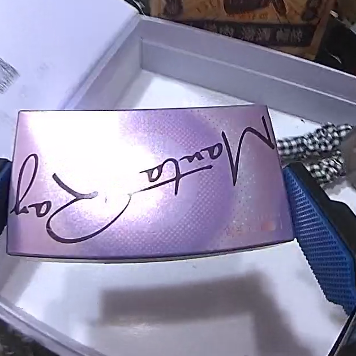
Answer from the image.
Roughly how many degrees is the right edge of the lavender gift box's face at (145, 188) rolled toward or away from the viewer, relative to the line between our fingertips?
1 deg away
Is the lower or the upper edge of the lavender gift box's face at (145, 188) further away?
upper
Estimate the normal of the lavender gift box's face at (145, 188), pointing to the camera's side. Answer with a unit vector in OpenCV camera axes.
x=0.12, y=-0.27, z=-0.96
